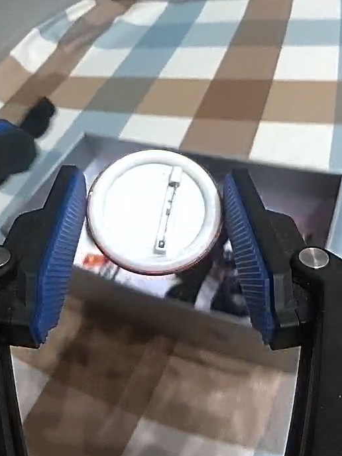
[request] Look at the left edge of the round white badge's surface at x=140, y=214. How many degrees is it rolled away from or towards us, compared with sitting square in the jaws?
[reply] 0°
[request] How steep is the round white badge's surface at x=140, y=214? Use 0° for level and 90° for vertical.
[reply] 20°
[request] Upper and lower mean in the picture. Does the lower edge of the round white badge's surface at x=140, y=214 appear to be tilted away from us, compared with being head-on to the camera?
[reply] Nope
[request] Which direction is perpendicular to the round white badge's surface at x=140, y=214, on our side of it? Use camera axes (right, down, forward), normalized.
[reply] (0.03, -0.38, -0.93)
